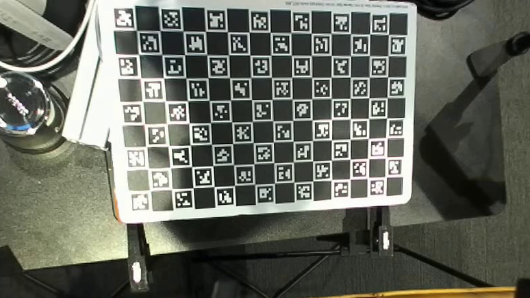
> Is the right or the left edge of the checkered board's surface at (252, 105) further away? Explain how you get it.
Normal (right, down, forward): x=0.24, y=0.02, z=-0.97
Result: the right edge
